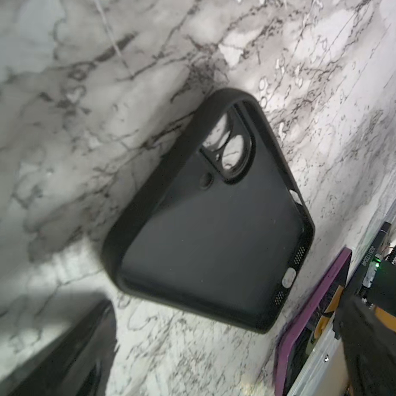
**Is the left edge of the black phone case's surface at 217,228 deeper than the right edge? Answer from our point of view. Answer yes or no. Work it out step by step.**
Normal (right, down, forward): x=0.68, y=0.36, z=-0.64
Result: No.

